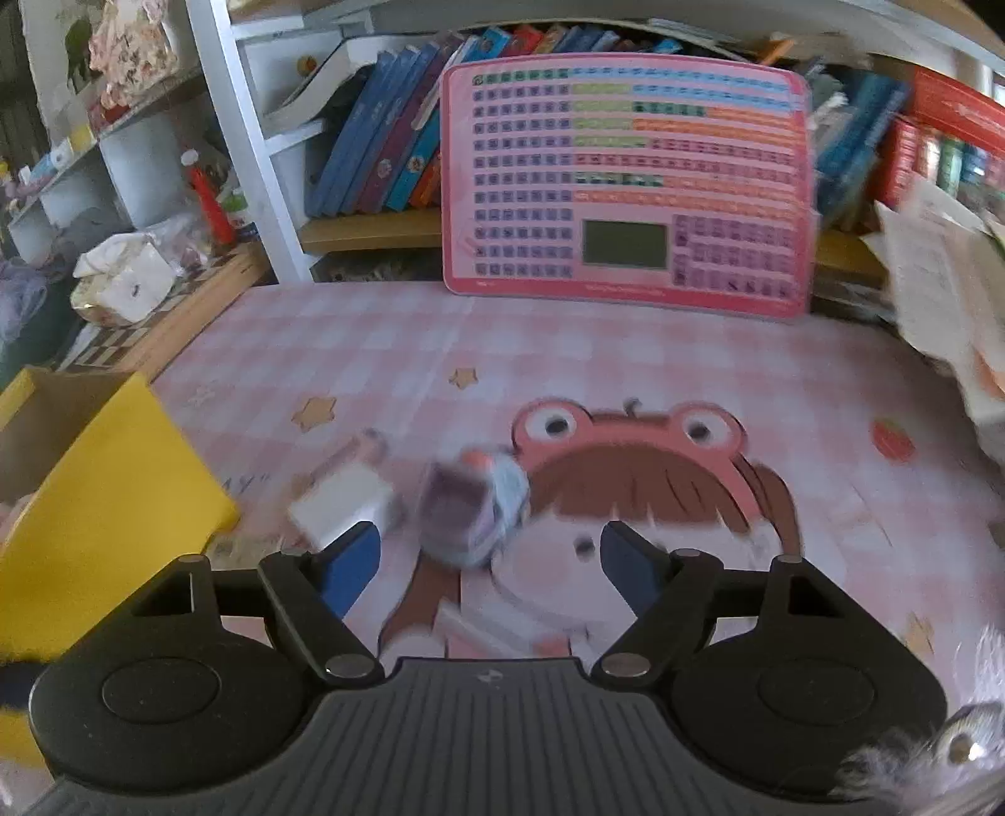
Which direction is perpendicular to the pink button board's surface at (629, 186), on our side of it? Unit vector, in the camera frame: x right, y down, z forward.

x=-0.30, y=0.34, z=-0.89

